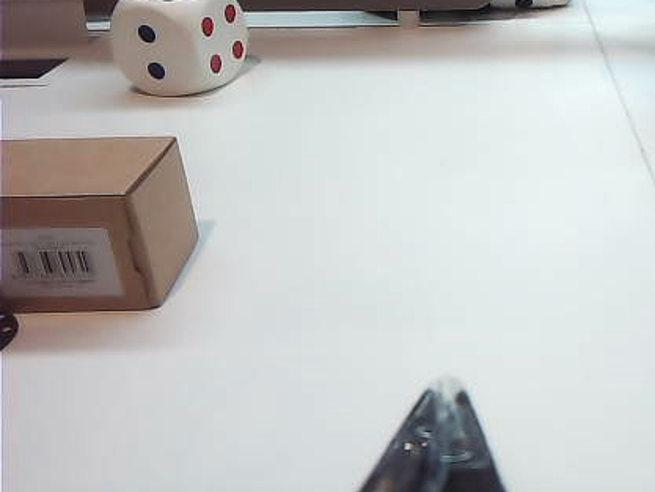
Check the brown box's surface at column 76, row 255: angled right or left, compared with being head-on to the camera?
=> left
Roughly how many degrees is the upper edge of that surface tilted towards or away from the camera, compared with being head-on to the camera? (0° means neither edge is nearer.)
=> 36° towards
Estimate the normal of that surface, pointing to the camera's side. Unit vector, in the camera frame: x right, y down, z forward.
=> [-0.18, 0.54, -0.82]
